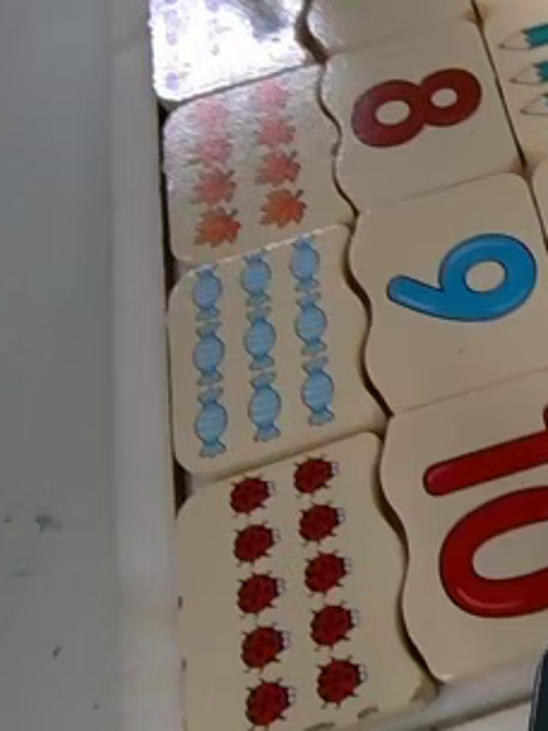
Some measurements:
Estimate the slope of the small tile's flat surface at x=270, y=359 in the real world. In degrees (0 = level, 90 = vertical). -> 4 deg
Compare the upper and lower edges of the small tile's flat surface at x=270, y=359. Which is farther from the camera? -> upper
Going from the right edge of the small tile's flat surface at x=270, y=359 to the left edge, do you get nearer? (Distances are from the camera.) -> no
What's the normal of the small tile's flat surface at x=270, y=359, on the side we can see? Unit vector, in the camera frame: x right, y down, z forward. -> [-0.44, -0.48, -0.76]
